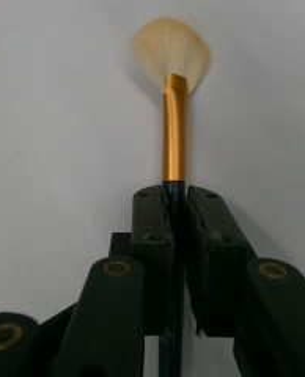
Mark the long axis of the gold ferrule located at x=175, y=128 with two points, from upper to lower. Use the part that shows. x=175, y=74 and x=174, y=180
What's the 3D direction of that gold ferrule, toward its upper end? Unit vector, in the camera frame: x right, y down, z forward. (0.02, -1.00, 0.09)
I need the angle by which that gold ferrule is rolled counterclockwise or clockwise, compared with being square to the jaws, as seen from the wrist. 1° CW
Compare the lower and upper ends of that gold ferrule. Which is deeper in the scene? upper
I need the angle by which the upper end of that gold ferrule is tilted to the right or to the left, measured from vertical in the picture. 1° right
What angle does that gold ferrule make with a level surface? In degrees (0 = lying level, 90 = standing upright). 3°
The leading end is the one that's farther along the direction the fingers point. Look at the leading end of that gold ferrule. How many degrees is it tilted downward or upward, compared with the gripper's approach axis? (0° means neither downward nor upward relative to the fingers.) 68° up
